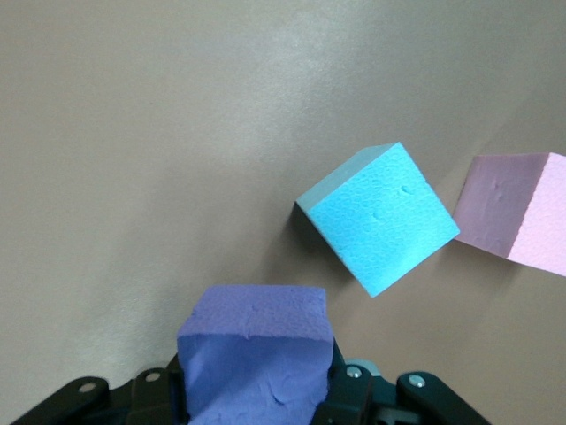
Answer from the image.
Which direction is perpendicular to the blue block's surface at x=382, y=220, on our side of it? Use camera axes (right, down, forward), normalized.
[0.07, 0.11, -0.99]
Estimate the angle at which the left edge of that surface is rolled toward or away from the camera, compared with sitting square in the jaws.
Toward by 4°.
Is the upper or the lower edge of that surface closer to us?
Upper.
